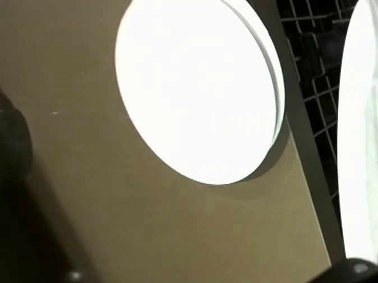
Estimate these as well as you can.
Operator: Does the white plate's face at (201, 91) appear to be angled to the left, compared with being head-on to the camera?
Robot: yes
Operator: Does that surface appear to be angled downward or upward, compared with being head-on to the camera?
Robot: down
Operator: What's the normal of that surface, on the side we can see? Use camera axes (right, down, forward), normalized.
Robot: (-0.67, 0.33, -0.66)
